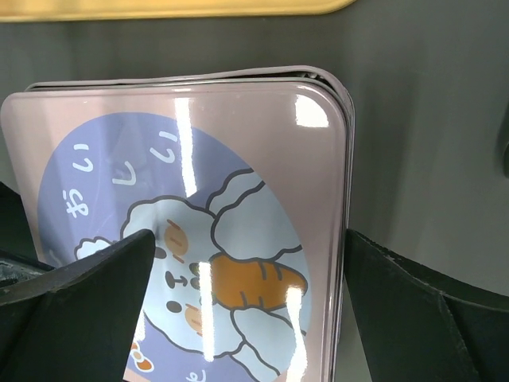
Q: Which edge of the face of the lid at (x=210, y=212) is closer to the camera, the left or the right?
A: the right edge
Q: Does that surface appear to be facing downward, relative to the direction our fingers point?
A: no
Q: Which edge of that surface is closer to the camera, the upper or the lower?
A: the upper edge
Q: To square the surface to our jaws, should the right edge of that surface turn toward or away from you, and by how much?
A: turn it 20° away from me
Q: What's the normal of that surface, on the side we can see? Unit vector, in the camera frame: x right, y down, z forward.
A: [-0.33, 0.28, -0.90]
